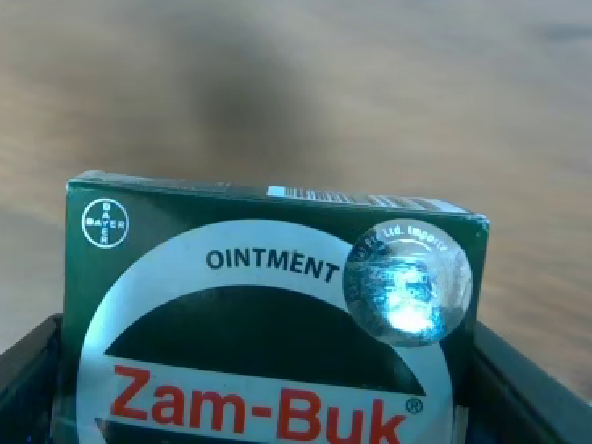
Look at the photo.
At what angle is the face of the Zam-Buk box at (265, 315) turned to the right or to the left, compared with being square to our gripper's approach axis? Left by 6°.
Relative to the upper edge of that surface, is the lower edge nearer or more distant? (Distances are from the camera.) More distant.
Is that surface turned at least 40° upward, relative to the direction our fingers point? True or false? False.
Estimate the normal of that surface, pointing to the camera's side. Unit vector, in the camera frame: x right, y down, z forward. [0.01, 0.14, -0.99]
